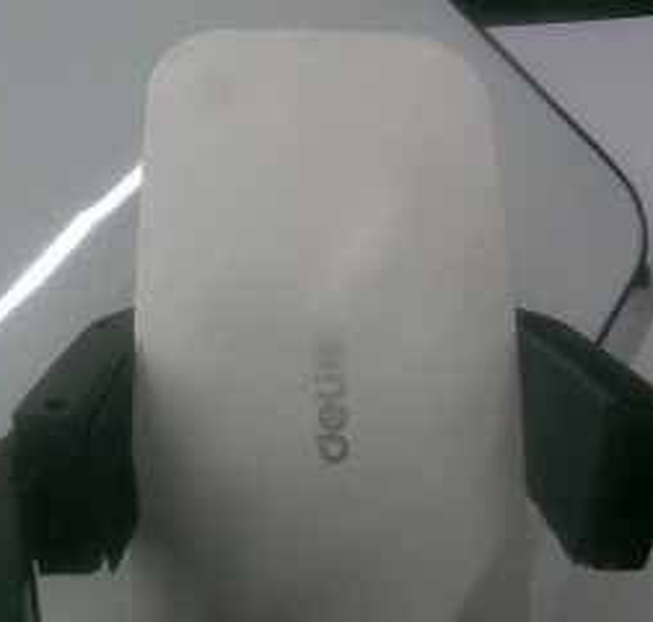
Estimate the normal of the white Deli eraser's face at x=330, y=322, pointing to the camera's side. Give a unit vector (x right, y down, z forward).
x=0.11, y=-0.23, z=-0.97
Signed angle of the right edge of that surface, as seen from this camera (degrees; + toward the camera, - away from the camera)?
-7
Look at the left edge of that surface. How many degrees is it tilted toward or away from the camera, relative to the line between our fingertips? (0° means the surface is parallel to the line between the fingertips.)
0 degrees.
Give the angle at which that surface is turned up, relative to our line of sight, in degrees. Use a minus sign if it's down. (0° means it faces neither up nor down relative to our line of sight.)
12
